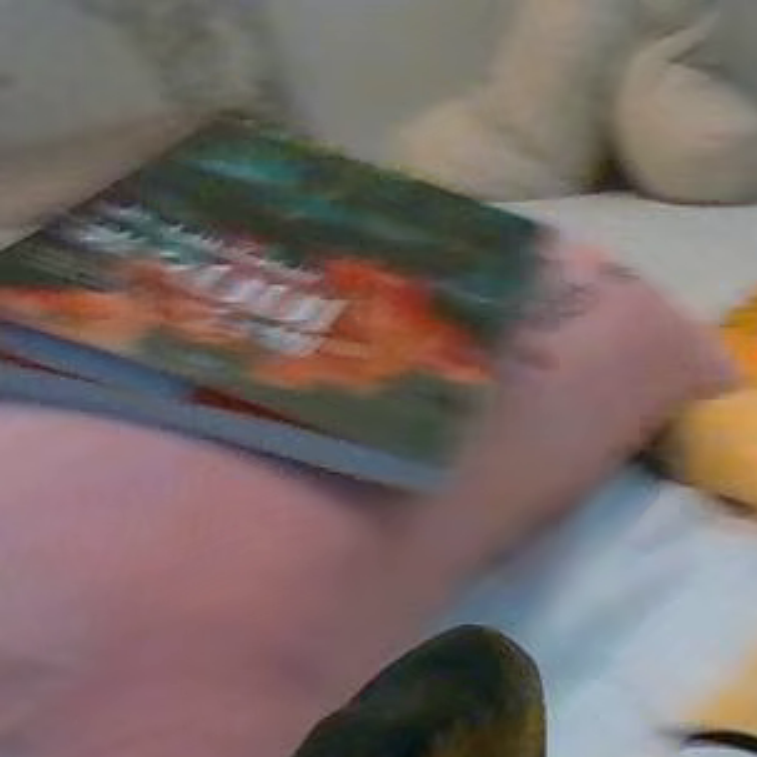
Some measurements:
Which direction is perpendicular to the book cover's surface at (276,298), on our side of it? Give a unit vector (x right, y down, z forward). (0.15, -0.83, -0.54)
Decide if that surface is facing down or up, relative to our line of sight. Up.
